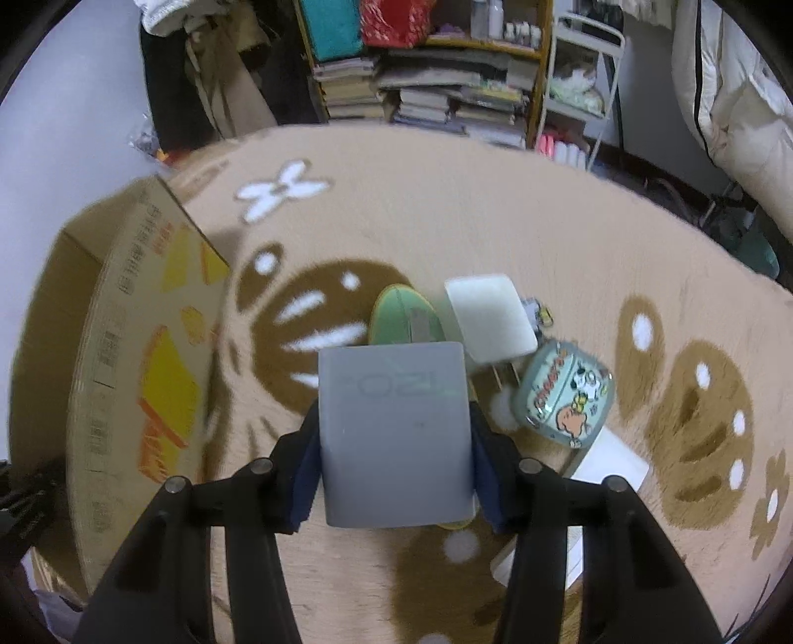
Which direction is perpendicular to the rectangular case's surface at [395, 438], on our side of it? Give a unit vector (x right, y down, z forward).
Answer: (-0.02, -0.29, -0.96)
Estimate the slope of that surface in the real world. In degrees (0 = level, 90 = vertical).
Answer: 10°.
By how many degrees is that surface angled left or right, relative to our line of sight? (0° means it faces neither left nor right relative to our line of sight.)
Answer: 1° left.
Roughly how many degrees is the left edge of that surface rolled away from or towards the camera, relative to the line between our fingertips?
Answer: 1° away from the camera.
